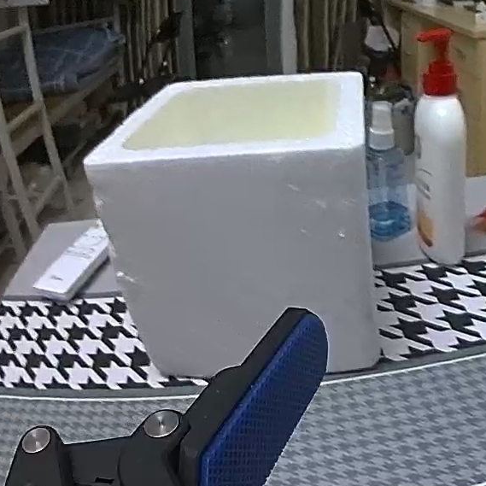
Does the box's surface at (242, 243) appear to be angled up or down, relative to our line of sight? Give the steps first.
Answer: Normal (right, down, forward): [-0.18, 0.51, -0.84]
Result: down
